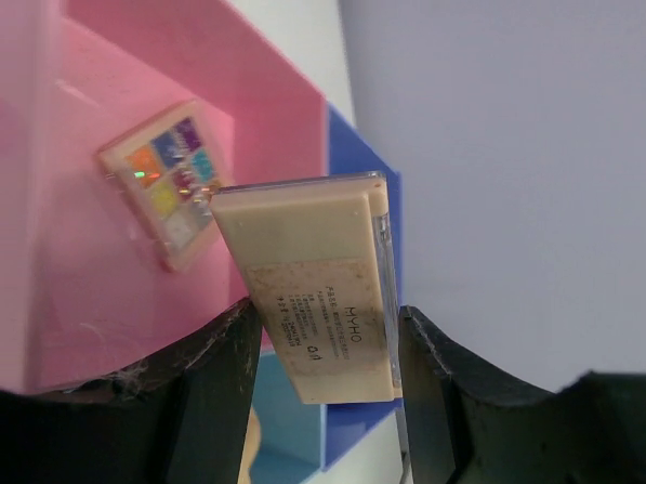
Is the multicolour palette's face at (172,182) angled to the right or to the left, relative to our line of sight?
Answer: To the right
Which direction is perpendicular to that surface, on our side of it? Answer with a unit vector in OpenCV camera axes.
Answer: [0.91, -0.01, -0.42]
